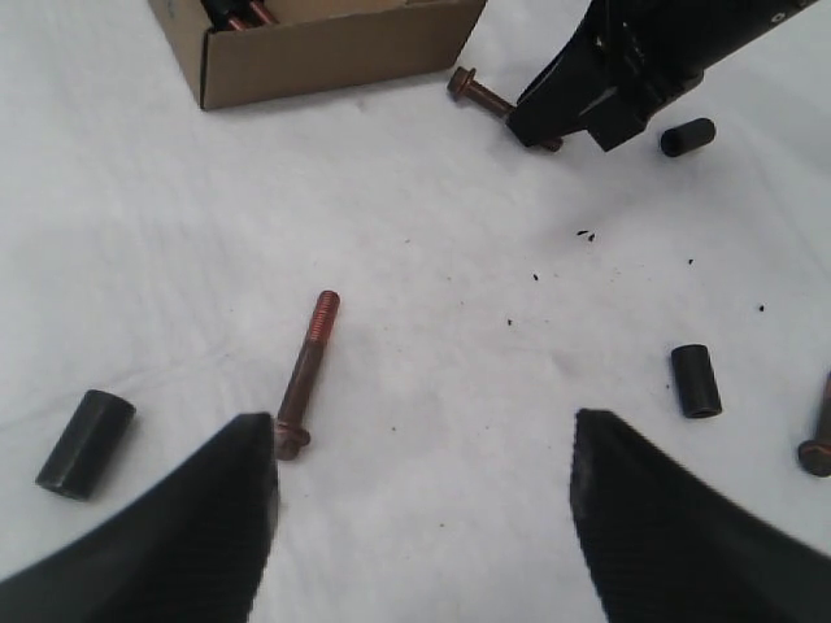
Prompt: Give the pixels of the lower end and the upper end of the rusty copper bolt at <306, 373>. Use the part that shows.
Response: <279, 459> and <331, 291>

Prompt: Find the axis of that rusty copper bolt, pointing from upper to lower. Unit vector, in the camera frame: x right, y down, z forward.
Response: x=-0.16, y=0.81, z=-0.56

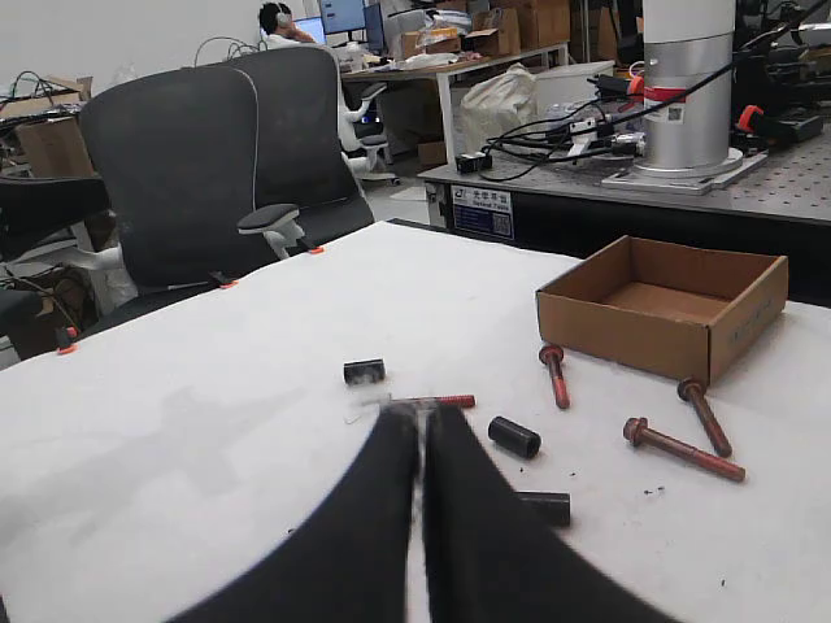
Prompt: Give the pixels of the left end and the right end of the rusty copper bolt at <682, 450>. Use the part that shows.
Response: <624, 426> and <745, 477>

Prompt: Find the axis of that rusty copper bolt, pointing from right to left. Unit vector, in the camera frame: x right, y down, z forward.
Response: x=-0.67, y=-0.25, z=0.70

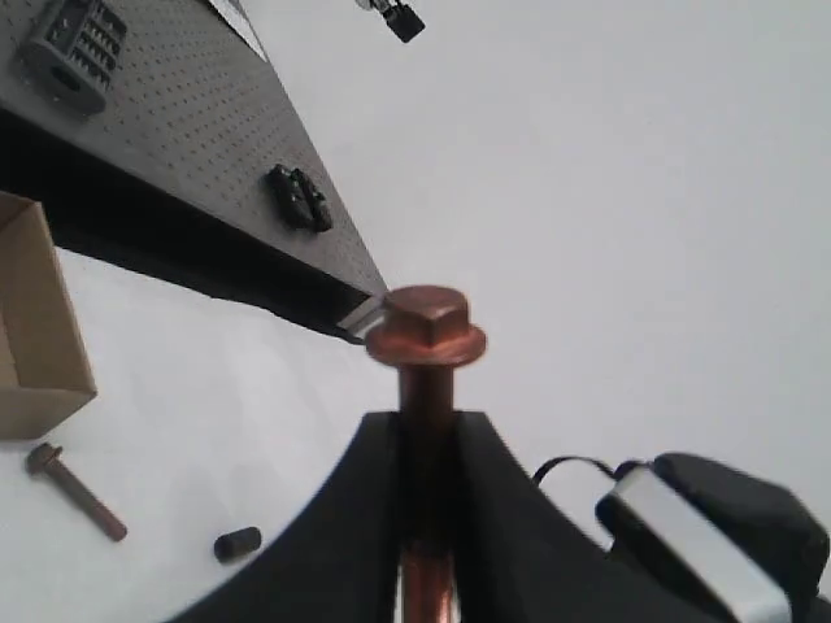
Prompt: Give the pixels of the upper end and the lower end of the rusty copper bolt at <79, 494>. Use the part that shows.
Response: <35, 448> and <122, 538>

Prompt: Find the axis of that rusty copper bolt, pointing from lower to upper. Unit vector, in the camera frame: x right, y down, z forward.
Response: x=-0.52, y=-0.79, z=-0.34

